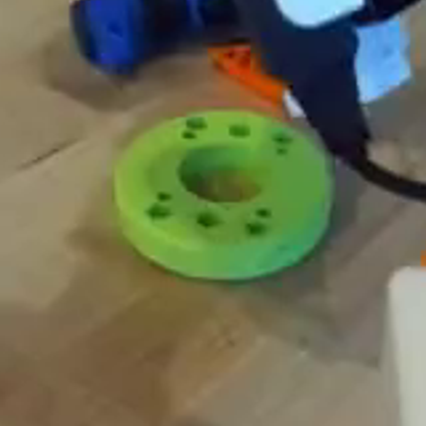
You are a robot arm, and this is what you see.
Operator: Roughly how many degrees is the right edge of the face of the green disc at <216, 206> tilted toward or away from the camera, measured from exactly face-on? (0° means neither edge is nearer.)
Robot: 0°.
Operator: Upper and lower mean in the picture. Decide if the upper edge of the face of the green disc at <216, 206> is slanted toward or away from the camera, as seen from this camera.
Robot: Away.
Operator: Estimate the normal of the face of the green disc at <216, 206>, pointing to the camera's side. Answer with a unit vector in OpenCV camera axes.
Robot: (-0.01, -0.72, -0.69)
